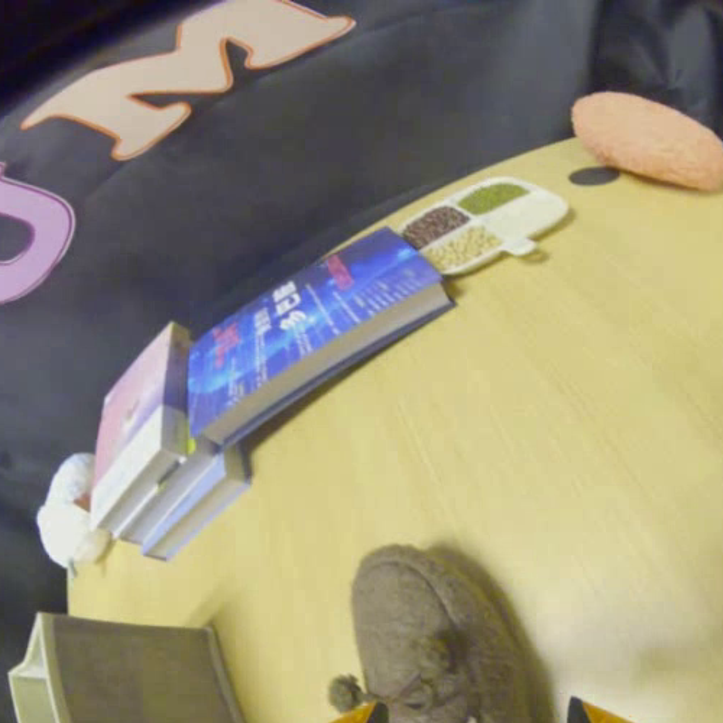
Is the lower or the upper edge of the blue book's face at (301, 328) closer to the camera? Lower
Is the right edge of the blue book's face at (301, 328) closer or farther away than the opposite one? Closer
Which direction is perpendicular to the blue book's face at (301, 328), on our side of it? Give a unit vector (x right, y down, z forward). [-0.49, -0.63, -0.60]
